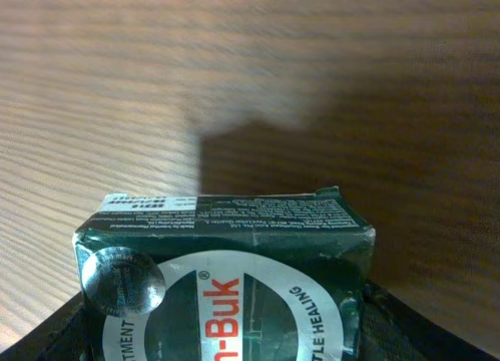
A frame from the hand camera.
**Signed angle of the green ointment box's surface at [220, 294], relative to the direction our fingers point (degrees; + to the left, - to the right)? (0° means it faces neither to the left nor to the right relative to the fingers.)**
1

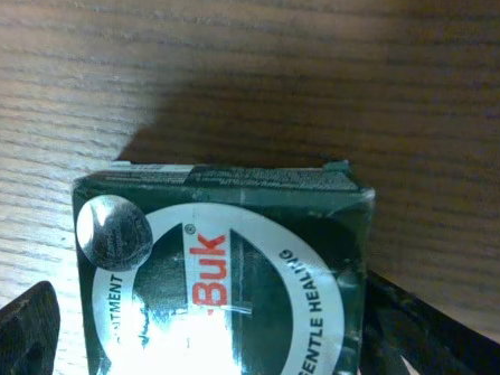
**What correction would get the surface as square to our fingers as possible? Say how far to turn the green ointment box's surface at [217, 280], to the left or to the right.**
Turn it to the right by 10°.

